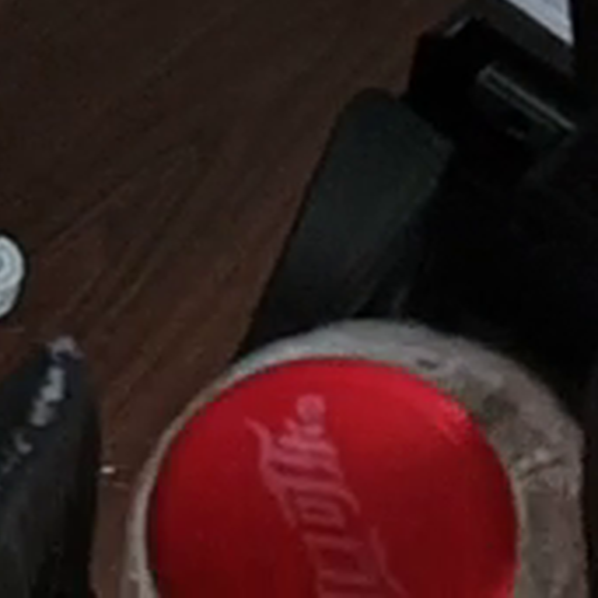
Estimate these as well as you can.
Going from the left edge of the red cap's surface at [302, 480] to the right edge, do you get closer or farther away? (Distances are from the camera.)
Closer
